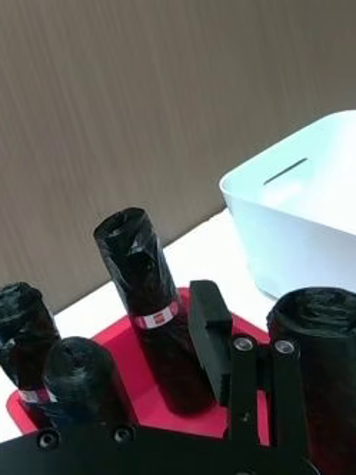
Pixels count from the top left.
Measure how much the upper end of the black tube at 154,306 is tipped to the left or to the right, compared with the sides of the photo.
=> Left by 21°.
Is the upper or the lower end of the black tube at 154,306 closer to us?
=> Upper.
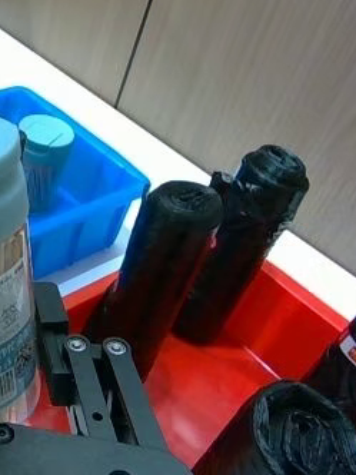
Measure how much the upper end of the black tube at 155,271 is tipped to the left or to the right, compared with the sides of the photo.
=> Right by 25°.
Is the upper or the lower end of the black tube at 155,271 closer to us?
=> Upper.
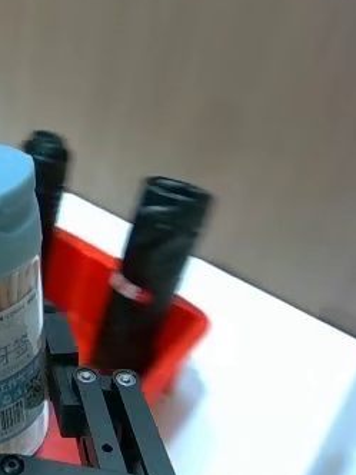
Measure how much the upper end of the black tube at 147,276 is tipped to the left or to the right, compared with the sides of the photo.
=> Right by 20°.
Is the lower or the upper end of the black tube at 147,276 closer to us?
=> Upper.
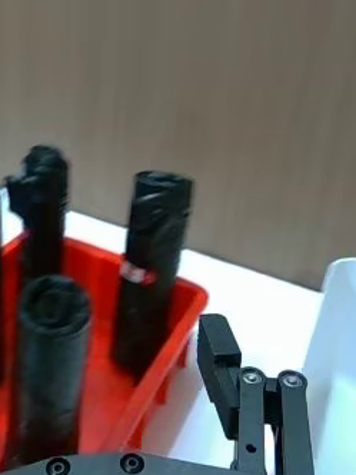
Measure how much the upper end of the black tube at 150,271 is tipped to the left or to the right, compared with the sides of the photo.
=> Right by 11°.
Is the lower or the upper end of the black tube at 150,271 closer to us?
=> Upper.
